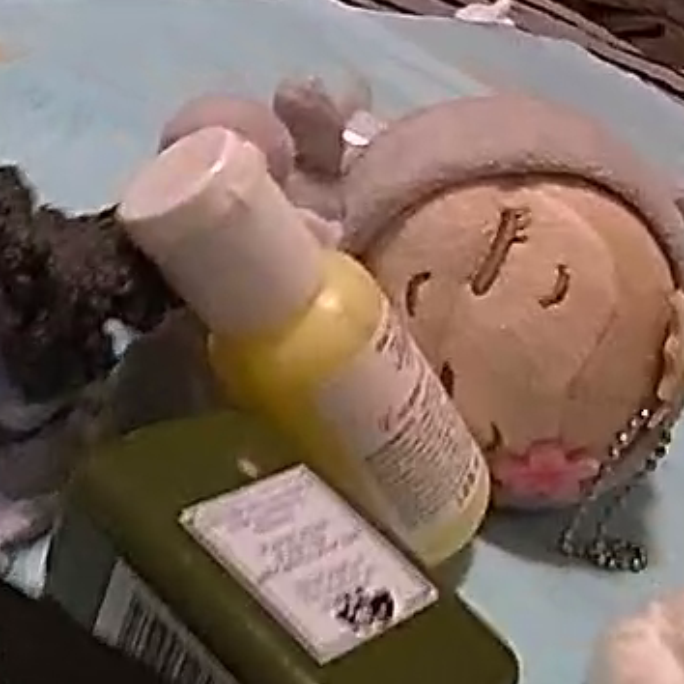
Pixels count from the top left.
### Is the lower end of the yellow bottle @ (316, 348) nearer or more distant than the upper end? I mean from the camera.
More distant

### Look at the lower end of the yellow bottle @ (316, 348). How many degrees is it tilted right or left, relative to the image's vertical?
38° right

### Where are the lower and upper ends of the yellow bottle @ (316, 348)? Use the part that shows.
(464, 551) and (155, 156)

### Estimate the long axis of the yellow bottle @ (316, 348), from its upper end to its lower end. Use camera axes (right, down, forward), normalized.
x=0.55, y=0.72, z=0.42

